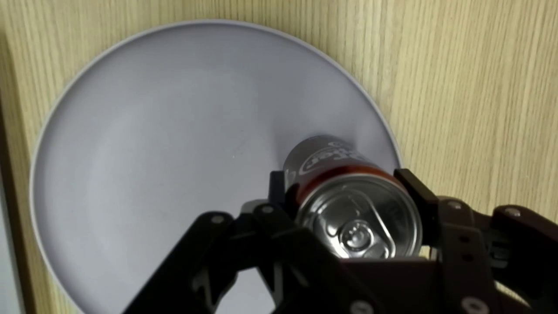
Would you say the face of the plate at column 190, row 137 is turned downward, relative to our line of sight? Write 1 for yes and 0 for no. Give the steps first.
Normal (right, down, forward): x=0.01, y=0.24, z=-0.97
Result: 1
